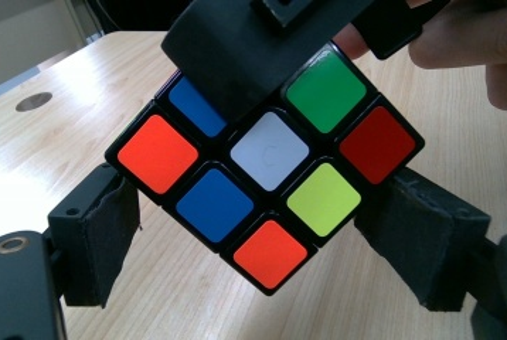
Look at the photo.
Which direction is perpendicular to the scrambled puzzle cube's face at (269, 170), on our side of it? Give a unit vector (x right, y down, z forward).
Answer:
x=0.12, y=0.24, z=-0.96
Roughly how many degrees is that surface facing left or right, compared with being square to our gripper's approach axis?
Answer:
0°
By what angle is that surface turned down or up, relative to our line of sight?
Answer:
14° down
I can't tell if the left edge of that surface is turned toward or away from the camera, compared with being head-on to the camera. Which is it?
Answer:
toward the camera
